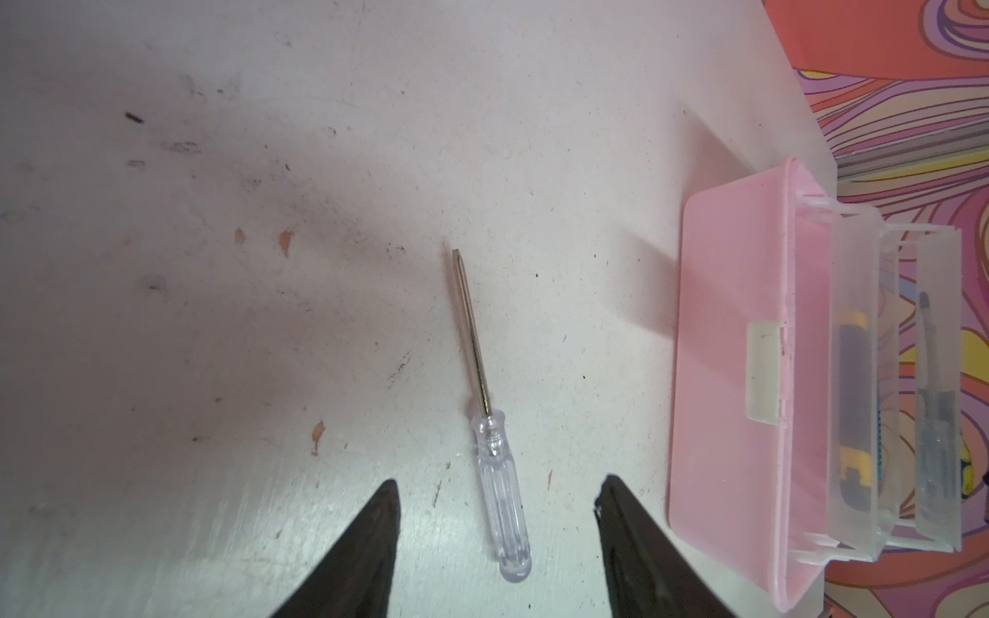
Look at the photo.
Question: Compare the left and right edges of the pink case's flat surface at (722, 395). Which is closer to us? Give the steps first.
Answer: Normal (right, down, forward): x=-0.87, y=-0.12, z=-0.48
Result: Right.

